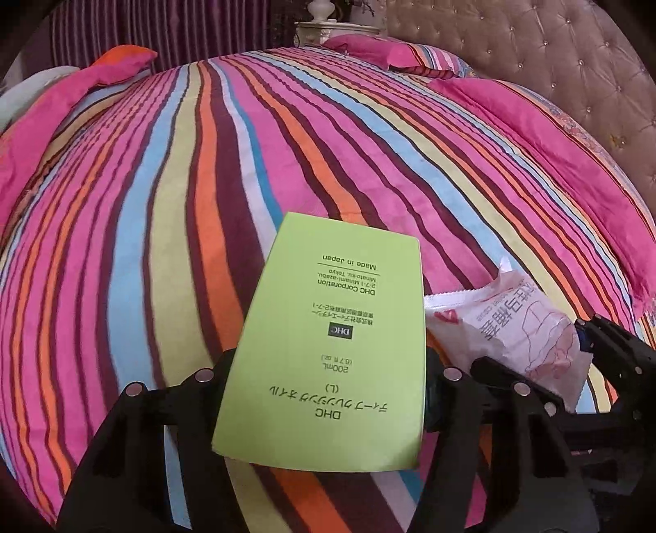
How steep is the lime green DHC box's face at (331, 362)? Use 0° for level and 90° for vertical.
2 deg
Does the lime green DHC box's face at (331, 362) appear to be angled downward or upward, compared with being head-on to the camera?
Up
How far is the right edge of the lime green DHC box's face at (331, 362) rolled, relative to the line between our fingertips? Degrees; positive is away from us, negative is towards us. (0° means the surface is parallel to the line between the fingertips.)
6
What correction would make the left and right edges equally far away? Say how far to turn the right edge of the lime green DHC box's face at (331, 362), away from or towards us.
Turn it towards us by 8 deg
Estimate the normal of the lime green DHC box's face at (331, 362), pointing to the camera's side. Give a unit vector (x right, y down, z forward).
[0.12, -0.56, -0.82]
